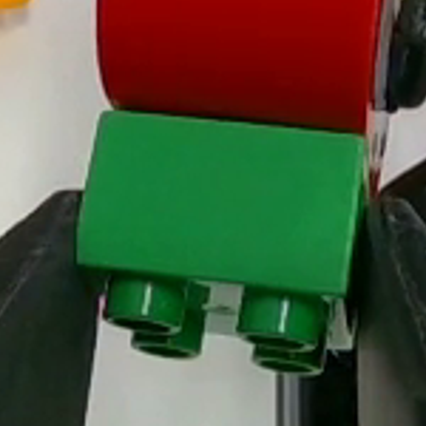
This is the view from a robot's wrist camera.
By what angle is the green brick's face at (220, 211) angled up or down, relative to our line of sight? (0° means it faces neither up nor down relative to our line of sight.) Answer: Up by 6°.
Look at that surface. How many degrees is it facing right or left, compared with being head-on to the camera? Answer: Left by 7°.
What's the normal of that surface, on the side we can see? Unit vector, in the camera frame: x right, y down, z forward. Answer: (-0.12, -0.11, -0.99)
